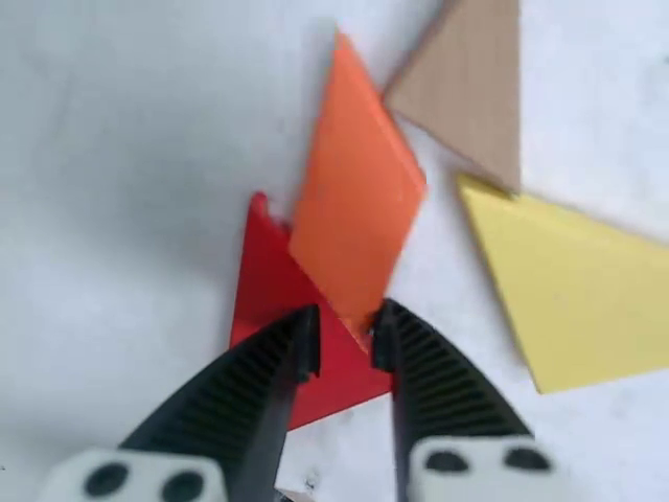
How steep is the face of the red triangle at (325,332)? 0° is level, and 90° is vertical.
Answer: 1°
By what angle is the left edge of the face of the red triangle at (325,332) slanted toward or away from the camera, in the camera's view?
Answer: 11° away
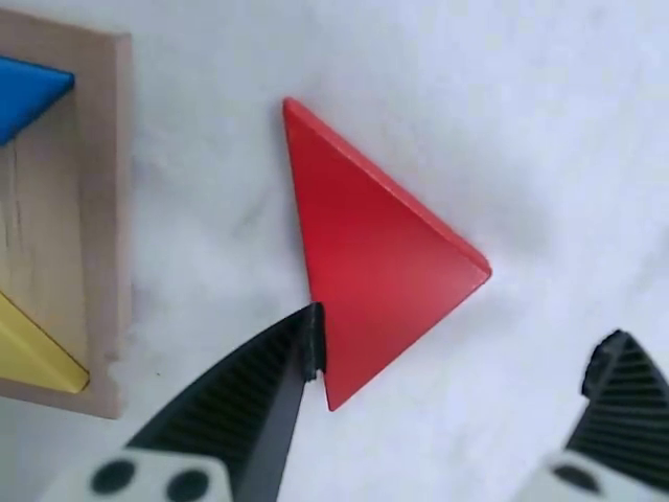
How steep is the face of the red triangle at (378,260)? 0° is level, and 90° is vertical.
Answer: 5°
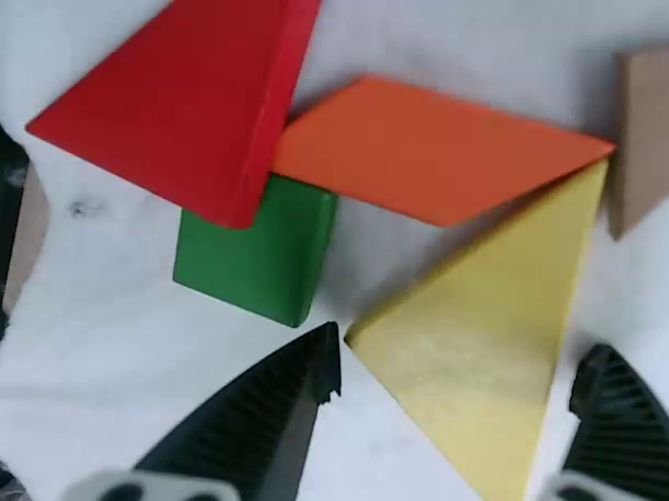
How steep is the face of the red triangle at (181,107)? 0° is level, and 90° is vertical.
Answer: 13°
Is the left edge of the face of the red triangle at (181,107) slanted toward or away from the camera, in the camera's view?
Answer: away
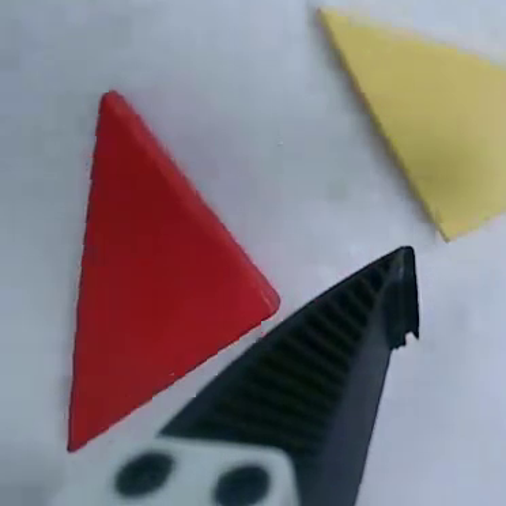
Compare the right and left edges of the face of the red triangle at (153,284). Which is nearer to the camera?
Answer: right
